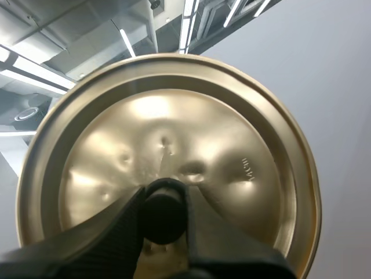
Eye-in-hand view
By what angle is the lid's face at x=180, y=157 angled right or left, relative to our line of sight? left by 5 degrees
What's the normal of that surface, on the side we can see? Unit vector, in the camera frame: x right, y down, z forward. [-0.07, -0.07, -1.00]
